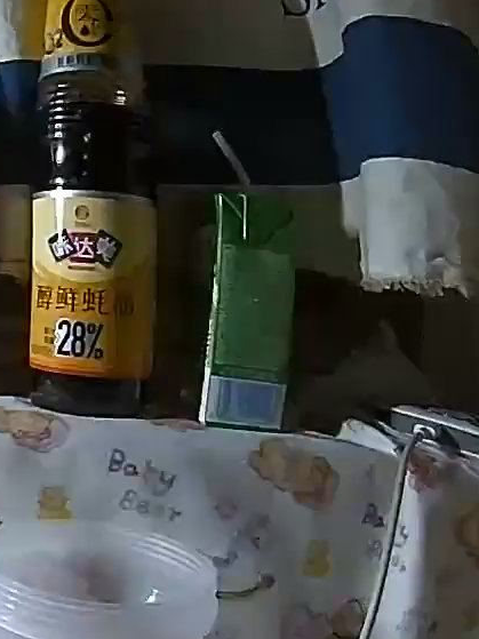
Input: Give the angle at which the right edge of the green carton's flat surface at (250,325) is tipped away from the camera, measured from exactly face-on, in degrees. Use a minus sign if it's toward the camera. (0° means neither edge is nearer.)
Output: 19
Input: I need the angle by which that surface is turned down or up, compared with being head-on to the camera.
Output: 3° down
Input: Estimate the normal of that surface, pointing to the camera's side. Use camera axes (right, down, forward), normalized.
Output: [0.31, 0.04, -0.95]
